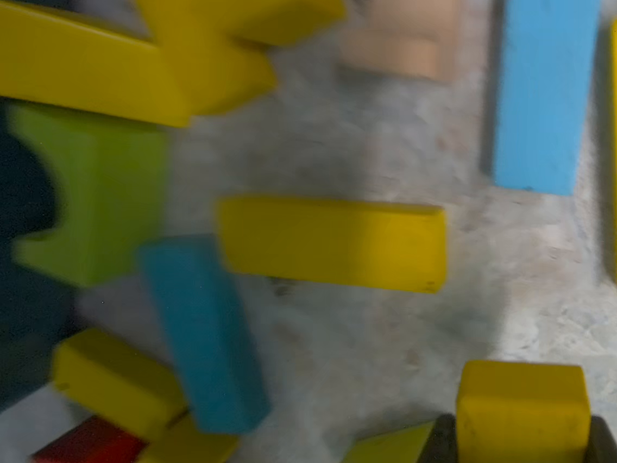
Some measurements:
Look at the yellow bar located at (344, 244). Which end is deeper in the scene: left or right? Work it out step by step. Ends: right (447, 254); left (214, 230)
Axis, left to right (right, down, forward): x=0.81, y=0.09, z=-0.58
Result: the left end
